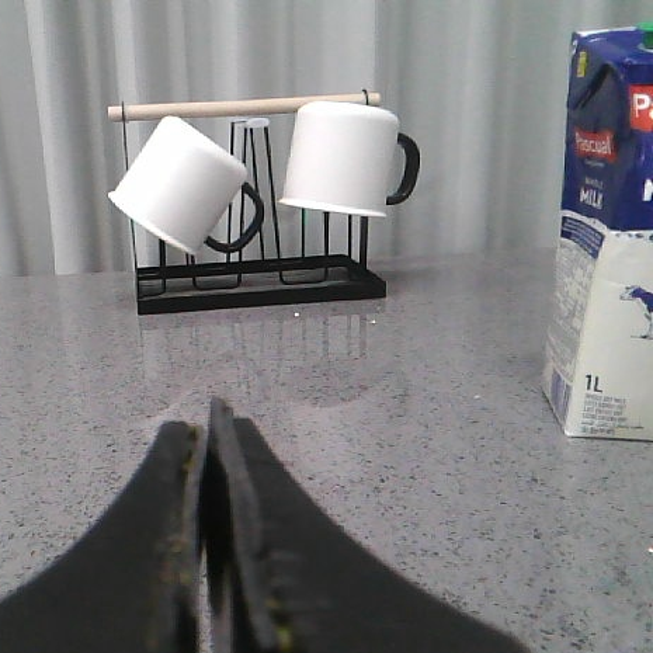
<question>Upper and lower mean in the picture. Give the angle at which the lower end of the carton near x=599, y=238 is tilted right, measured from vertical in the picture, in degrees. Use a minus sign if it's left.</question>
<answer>-2</answer>
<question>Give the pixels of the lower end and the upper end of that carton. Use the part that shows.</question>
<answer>x=593, y=437 and x=606, y=29</answer>
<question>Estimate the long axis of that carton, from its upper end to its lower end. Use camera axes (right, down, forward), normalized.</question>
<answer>[0.01, 0.99, 0.17]</answer>
